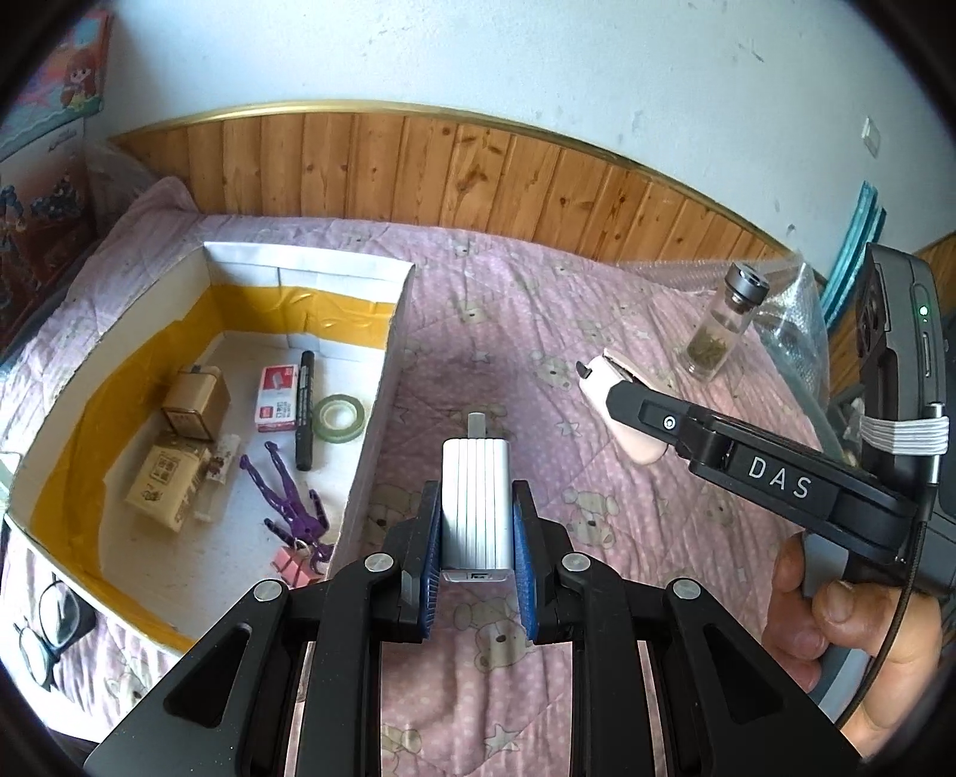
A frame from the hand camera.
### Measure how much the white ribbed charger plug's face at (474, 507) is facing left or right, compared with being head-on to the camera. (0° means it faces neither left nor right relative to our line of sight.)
3 degrees right

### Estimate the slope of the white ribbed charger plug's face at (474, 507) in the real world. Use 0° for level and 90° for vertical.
13 degrees

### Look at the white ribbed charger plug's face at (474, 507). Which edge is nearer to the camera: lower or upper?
the lower edge

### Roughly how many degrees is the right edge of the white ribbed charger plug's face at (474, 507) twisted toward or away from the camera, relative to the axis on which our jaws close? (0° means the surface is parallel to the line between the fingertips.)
2 degrees away from the camera

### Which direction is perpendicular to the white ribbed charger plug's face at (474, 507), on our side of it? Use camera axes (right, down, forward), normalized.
[0.06, -0.57, -0.82]

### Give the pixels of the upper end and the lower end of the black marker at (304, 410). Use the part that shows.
(307, 350) and (303, 471)

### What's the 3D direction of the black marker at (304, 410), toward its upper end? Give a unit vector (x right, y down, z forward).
[-0.26, -0.74, 0.62]

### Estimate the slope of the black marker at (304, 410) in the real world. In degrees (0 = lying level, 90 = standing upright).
1 degree

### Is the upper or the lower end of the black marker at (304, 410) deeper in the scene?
the upper end

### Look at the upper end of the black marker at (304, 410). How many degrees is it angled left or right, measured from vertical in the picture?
2 degrees right

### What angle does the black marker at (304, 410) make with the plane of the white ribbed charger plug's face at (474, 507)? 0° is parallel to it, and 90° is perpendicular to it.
6 degrees

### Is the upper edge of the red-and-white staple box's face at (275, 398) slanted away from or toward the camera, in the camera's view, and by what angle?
41 degrees away from the camera

